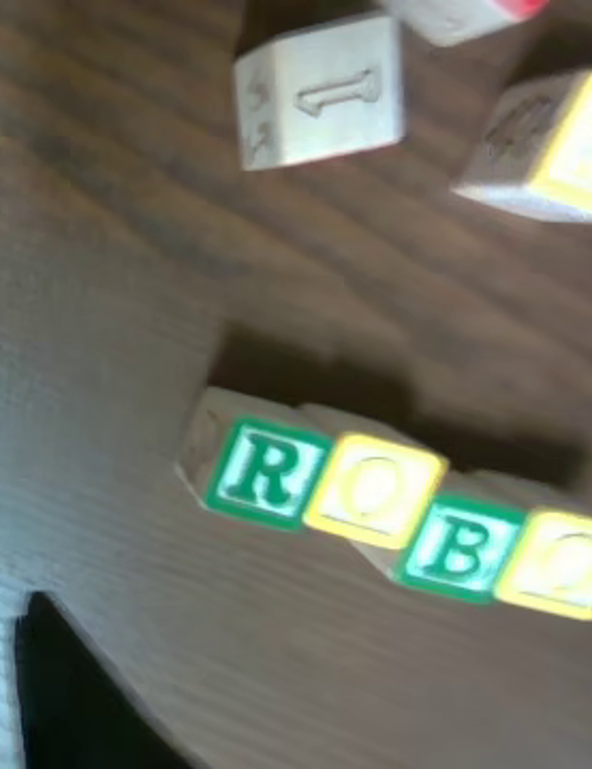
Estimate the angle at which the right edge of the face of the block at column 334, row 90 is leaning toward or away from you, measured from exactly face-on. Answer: away by 22 degrees
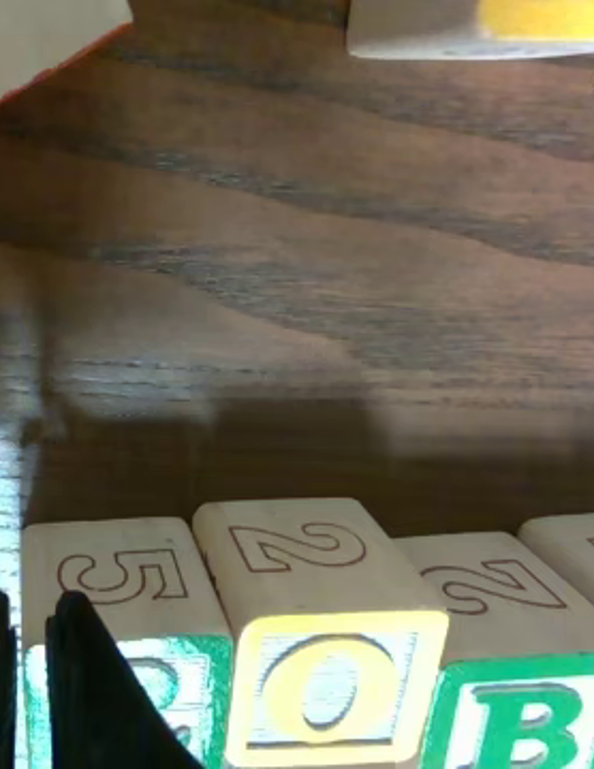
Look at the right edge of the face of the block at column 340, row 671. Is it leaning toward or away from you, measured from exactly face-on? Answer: away
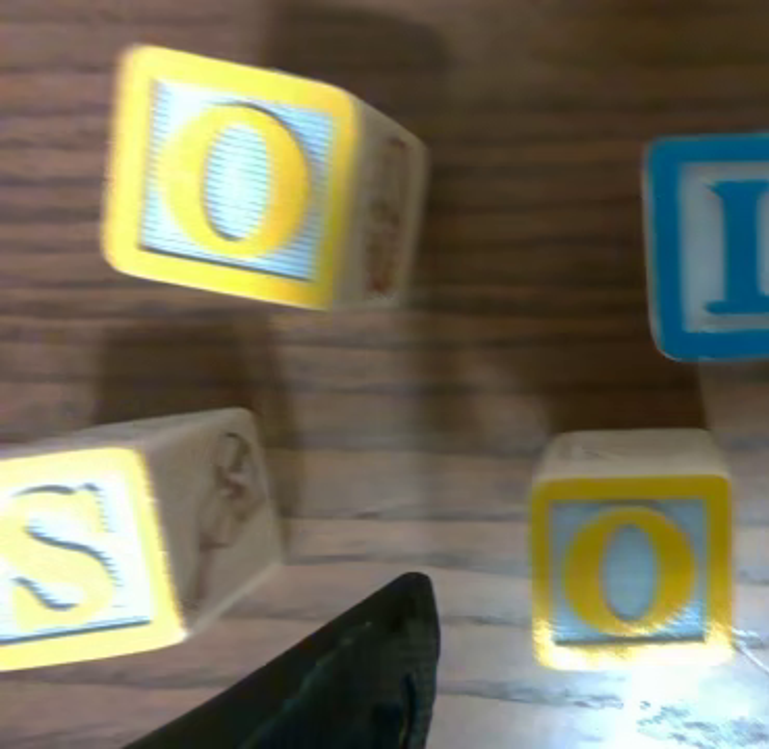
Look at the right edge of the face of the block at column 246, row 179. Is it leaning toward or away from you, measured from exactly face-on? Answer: toward
